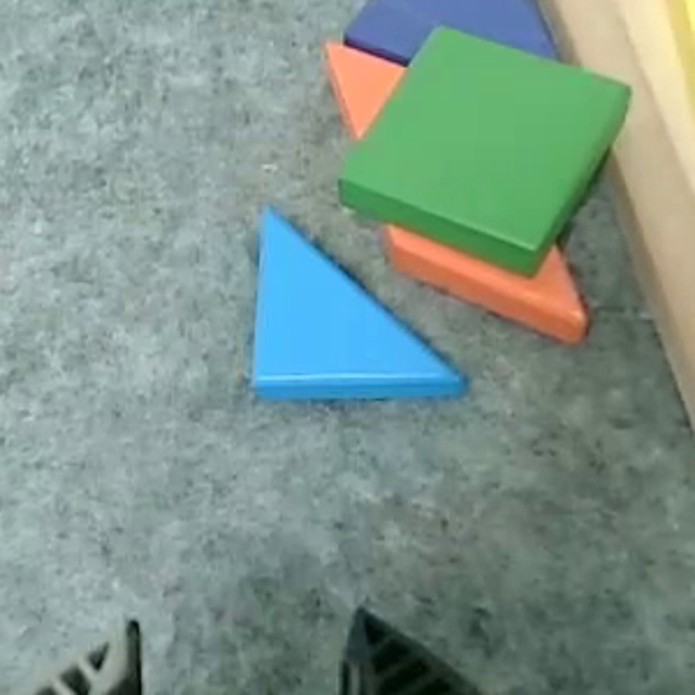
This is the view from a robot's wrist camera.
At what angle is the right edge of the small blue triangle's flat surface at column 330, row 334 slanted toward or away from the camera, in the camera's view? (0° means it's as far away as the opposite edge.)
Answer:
2 deg toward
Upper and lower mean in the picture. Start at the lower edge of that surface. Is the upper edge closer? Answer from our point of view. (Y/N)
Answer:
N
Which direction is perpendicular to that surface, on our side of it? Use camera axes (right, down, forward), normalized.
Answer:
(-0.01, -0.54, -0.84)
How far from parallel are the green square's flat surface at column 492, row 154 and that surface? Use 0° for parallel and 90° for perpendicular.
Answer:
6 deg
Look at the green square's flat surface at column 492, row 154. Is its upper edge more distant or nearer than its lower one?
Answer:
More distant
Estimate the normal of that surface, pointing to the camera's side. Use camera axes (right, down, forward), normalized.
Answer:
(-0.03, -0.45, -0.89)
